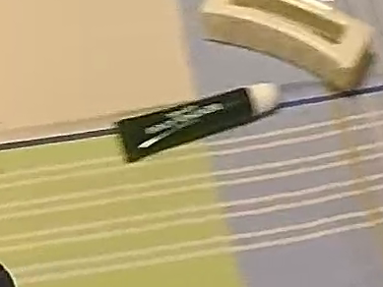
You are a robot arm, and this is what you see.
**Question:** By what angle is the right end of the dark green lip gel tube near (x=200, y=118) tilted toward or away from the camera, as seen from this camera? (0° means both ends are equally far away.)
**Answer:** 6 degrees away

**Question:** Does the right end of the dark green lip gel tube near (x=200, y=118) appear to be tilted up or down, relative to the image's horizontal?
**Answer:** up

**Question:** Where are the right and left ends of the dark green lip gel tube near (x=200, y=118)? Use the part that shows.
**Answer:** (x=279, y=93) and (x=121, y=144)

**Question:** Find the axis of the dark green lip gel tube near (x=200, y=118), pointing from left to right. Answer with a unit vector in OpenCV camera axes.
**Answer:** (0.95, -0.31, 0.09)

